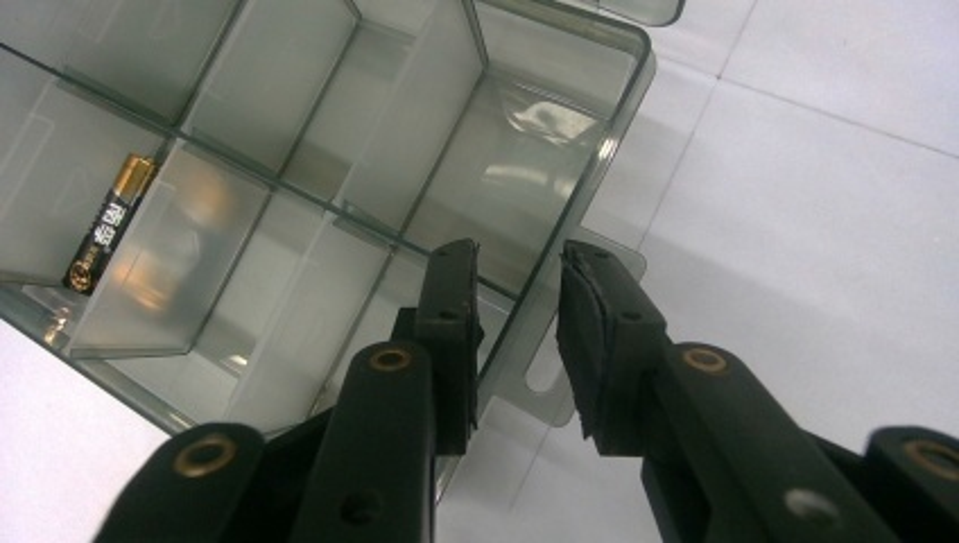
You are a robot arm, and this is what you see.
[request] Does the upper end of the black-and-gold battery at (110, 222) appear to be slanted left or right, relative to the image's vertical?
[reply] Right
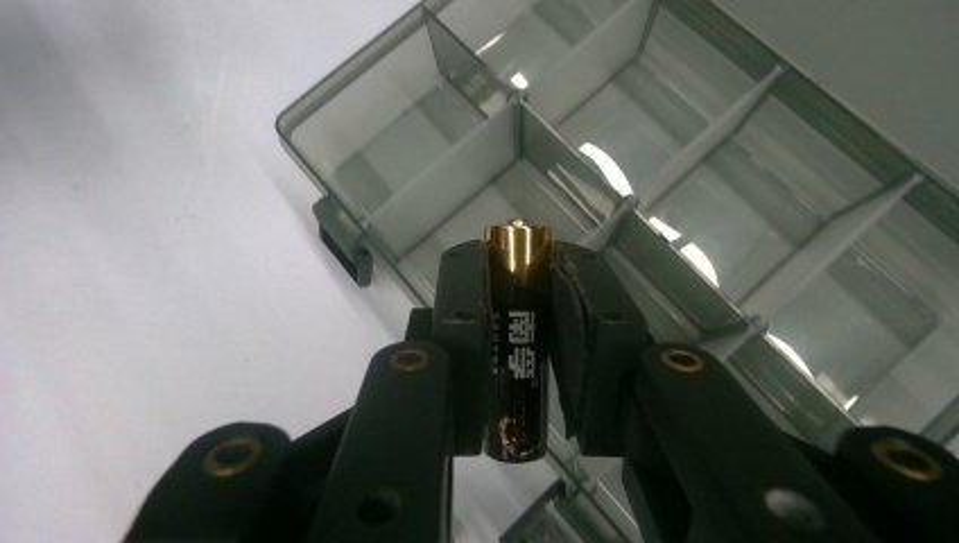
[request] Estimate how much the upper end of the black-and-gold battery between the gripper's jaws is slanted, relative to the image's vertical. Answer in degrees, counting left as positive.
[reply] -1
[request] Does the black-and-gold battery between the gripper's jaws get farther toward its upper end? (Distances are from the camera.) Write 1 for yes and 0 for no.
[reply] 0
